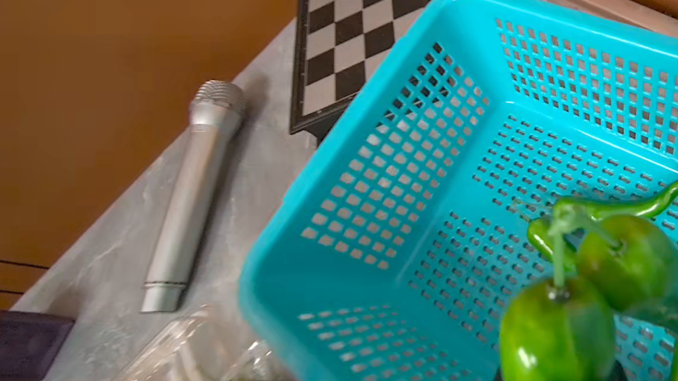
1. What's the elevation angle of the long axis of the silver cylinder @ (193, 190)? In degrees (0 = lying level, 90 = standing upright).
5 degrees
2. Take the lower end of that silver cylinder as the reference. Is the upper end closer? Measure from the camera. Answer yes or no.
no
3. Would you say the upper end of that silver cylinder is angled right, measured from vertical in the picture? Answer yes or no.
yes
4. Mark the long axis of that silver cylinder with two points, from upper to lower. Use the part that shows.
(224, 81) and (159, 312)
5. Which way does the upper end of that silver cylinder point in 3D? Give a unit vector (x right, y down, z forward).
x=0.12, y=-0.96, z=0.27
